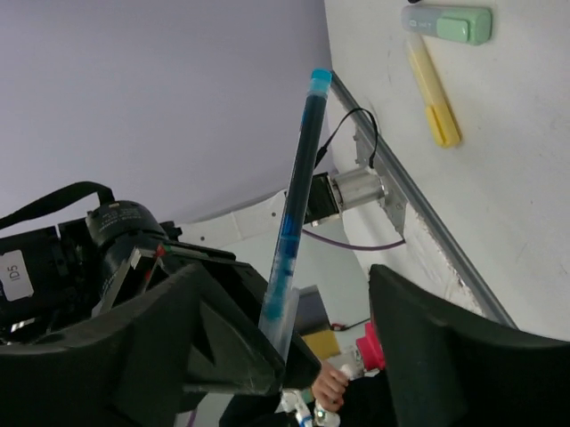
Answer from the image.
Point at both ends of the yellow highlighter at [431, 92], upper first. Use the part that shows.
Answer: [410, 33] and [450, 147]
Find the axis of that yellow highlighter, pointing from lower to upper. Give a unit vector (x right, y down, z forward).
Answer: (-0.24, -0.96, 0.16)
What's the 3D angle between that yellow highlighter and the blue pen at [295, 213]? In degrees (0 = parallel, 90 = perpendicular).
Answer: 25 degrees
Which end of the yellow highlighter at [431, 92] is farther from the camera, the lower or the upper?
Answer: The upper end
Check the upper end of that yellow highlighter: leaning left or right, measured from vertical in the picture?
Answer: Left
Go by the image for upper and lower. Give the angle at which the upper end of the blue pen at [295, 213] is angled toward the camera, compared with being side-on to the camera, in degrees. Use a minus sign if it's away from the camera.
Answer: -8
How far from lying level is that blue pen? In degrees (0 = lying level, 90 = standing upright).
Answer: 30 degrees
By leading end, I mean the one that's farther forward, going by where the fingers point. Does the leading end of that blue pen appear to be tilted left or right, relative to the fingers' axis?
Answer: Right
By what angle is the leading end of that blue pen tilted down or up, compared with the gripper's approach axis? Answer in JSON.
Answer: {"direction": "up", "degrees": 35}
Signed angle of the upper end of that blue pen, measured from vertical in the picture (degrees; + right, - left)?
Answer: 11
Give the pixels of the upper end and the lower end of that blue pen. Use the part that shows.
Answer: [322, 69] and [267, 357]
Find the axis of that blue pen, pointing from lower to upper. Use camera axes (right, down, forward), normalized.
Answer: (0.19, -0.97, 0.12)
